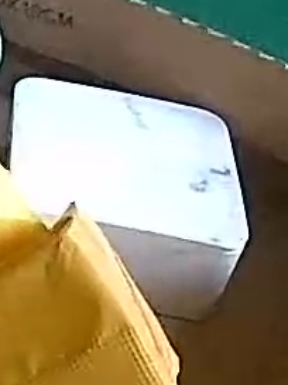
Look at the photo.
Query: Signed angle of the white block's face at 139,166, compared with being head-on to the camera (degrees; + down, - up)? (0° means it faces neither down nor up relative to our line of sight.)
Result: -48
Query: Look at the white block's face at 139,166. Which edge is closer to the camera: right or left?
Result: Left.
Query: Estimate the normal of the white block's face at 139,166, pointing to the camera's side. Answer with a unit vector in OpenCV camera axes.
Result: (0.25, -0.70, -0.66)
